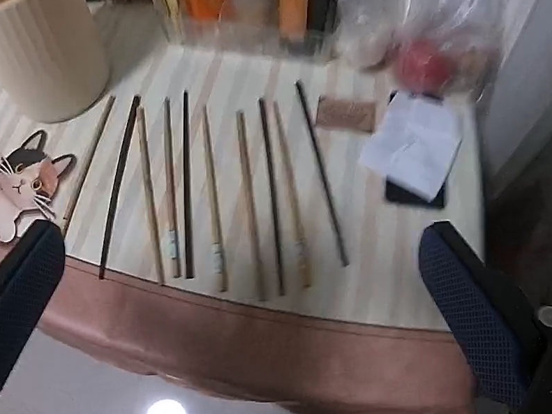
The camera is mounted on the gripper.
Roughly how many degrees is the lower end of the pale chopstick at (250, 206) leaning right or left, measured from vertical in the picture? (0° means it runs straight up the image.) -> right by 7°
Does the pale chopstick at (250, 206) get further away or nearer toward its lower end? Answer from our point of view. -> nearer
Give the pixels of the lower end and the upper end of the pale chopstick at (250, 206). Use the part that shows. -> (262, 301) and (238, 111)
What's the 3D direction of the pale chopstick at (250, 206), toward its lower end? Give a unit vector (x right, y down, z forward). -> x=0.14, y=0.91, z=-0.39
